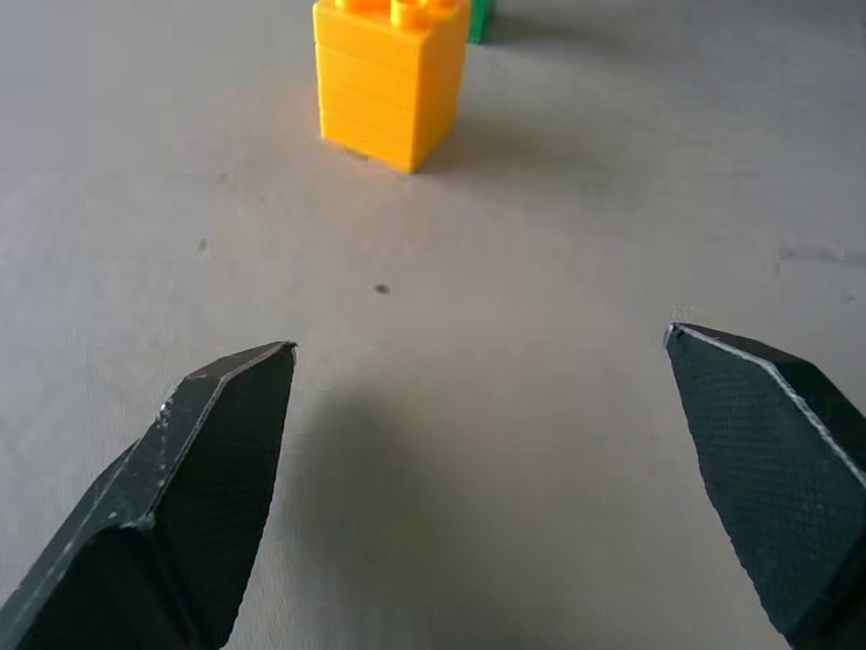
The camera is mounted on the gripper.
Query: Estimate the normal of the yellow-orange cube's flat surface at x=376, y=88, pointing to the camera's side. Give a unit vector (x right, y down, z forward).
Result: [-0.44, 0.68, -0.59]
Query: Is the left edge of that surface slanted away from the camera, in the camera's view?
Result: yes
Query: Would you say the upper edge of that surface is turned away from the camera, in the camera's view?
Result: no
